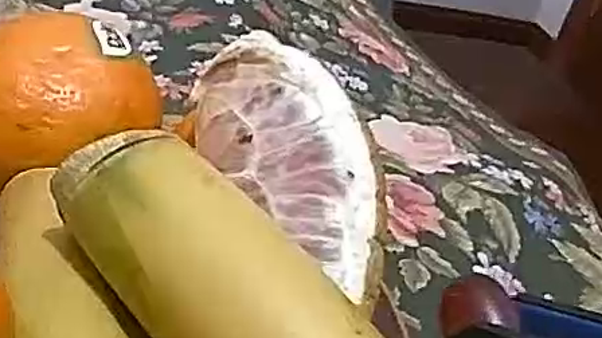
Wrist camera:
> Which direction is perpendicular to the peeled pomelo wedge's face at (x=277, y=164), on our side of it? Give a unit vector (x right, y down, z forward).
[-0.24, -0.43, -0.87]
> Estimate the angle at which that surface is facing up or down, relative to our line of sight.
Up by 27°
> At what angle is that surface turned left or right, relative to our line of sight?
Left by 17°
